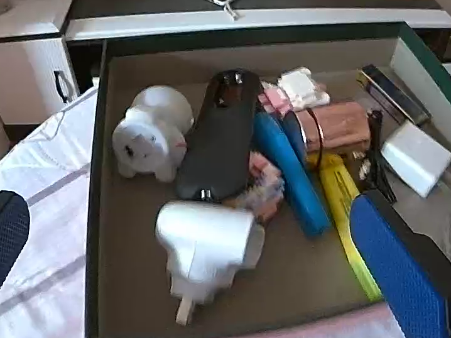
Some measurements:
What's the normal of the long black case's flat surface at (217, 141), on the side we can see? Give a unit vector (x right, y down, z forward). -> x=-0.10, y=-0.74, z=-0.67
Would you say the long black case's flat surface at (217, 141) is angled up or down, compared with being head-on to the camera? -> Up
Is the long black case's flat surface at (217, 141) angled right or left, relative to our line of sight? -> Left
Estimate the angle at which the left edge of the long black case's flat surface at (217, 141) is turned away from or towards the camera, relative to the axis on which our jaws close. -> 10° away from the camera
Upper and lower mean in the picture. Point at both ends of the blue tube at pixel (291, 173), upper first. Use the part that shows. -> (257, 112) and (324, 234)
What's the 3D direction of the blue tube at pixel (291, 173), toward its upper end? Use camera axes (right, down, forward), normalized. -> x=-0.36, y=-0.80, z=0.48
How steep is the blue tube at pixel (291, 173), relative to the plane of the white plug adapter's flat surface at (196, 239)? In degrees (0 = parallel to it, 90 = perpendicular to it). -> 12°
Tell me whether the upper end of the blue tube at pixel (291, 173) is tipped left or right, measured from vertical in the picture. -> Left
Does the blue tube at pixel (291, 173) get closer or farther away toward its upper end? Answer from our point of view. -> Farther away
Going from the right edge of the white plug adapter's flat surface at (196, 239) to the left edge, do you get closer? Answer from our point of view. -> No
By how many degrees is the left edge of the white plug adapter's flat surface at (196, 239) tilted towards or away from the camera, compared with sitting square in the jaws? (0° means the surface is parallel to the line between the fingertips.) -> 30° away from the camera
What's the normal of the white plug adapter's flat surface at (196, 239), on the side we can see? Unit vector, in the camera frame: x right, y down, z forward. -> x=-0.40, y=-0.09, z=-0.91
